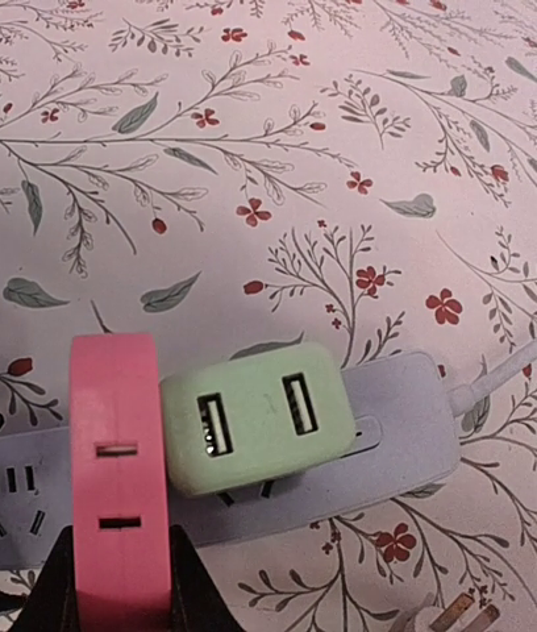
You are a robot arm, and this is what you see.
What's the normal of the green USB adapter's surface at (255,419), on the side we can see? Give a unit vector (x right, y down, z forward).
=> x=0.20, y=-0.39, z=-0.90
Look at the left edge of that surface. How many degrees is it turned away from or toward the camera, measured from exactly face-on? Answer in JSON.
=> {"direction": "toward", "degrees": 11}
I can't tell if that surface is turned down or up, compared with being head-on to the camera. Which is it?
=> up
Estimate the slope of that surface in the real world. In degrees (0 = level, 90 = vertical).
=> 6°
